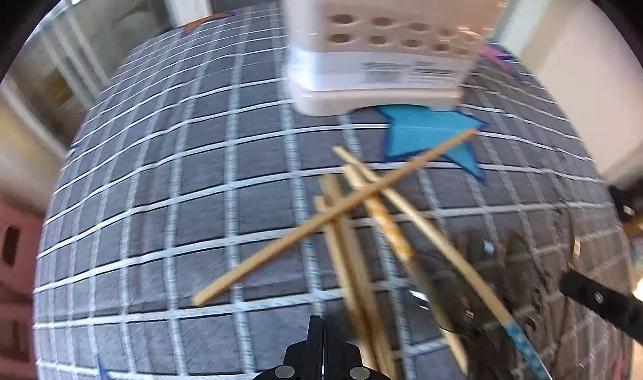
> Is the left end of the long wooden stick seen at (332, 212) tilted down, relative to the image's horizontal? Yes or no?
Yes
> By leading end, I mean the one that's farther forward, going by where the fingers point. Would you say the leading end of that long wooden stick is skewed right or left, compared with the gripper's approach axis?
Right
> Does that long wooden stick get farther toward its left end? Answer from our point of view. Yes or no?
No
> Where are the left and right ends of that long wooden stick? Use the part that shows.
(194, 304) and (476, 131)
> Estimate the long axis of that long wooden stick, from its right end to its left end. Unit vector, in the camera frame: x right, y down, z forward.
(-0.83, 0.49, -0.26)
